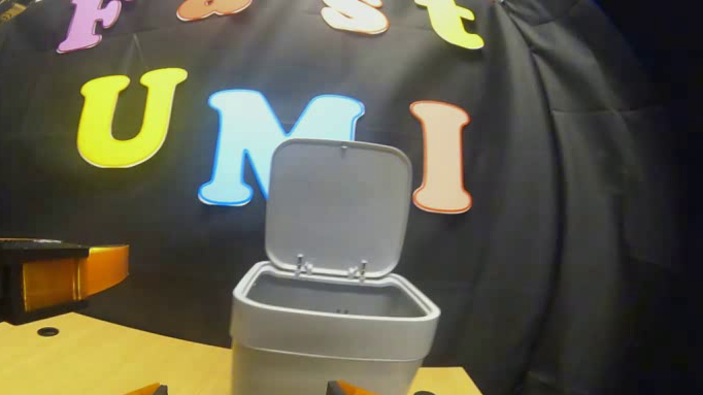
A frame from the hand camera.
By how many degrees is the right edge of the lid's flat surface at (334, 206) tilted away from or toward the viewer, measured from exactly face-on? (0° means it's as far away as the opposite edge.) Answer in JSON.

{"direction": "away", "degrees": 11}

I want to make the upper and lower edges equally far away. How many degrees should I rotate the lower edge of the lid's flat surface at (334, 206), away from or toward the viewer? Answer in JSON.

{"turn": "toward", "degrees": 6}

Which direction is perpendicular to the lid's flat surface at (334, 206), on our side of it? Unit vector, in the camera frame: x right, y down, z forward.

x=0.23, y=0.08, z=-0.97

